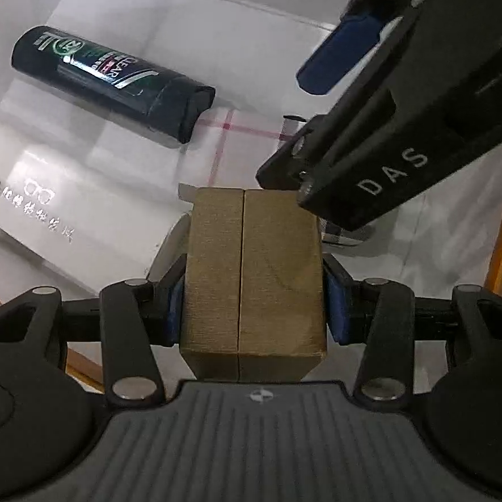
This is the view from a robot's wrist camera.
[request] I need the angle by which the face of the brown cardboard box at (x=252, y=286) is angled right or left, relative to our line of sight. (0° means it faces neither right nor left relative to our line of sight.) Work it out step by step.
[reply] Normal (right, down, forward): x=-0.01, y=-0.38, z=-0.92
Result: 0°.
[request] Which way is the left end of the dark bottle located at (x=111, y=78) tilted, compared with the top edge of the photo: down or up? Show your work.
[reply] Ends: left (x=16, y=40); right (x=206, y=118)
Result: Up.
